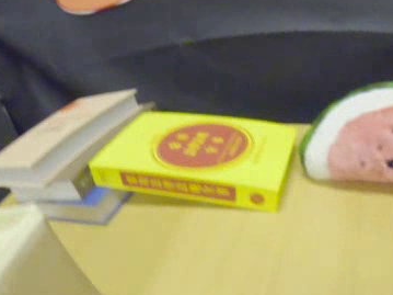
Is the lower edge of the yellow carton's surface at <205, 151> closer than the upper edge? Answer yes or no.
Yes
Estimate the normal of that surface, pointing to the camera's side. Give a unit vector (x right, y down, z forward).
x=-0.08, y=-0.85, z=-0.52
